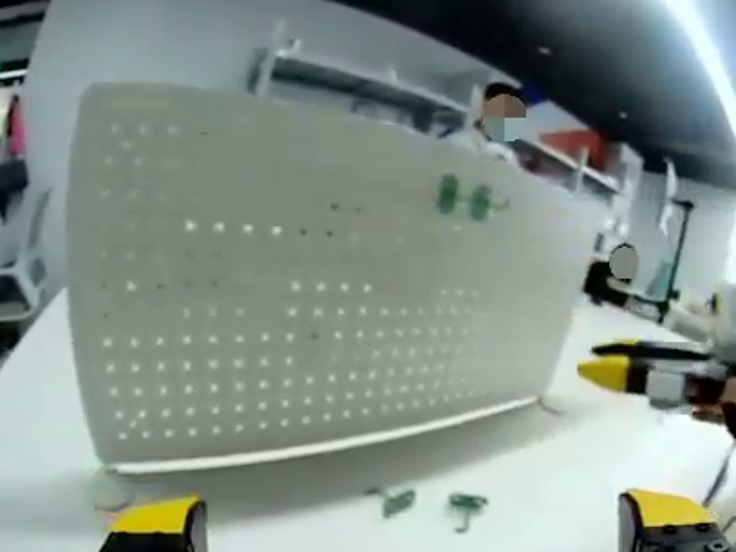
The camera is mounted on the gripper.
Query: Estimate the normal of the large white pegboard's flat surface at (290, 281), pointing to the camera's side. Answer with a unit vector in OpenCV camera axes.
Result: (0.46, 0.27, -0.85)
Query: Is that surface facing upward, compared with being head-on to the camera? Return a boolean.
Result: False
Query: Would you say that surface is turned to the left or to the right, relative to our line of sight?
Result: To the right.
